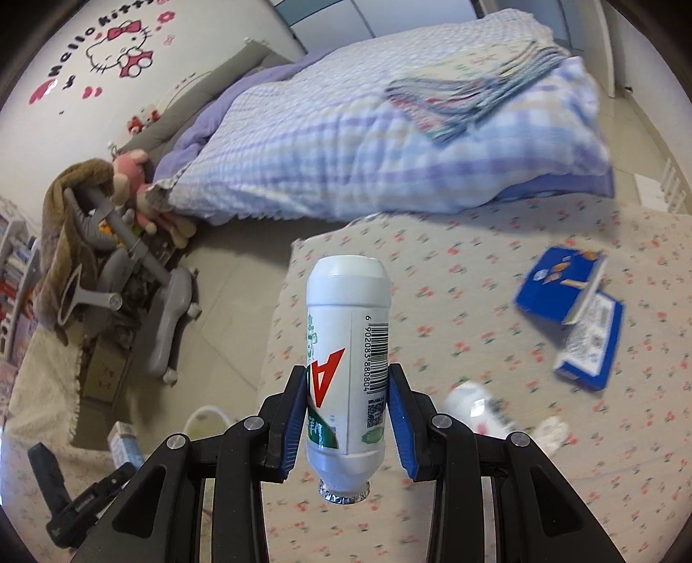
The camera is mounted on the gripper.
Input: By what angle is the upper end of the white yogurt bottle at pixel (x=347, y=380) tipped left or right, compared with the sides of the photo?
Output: right by 2°
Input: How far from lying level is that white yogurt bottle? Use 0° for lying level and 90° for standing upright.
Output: 21°
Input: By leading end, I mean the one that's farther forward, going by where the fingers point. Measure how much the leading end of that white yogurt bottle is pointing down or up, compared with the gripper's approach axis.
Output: up by 71°
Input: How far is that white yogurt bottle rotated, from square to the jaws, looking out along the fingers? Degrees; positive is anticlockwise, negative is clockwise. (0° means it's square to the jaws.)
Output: -2
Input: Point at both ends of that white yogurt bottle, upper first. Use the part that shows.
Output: (x=352, y=255) and (x=342, y=503)
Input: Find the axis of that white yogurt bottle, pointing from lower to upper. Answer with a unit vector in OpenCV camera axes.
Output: (0.04, -0.99, 0.15)
